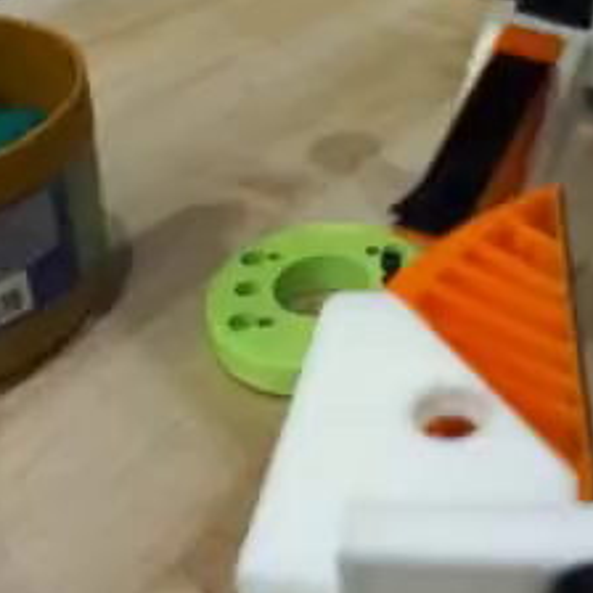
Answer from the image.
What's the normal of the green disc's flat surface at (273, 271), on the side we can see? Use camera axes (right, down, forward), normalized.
x=-0.11, y=-0.75, z=-0.65

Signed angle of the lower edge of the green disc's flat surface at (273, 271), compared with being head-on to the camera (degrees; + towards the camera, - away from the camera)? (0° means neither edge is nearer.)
51

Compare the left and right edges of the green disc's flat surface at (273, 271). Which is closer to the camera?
right

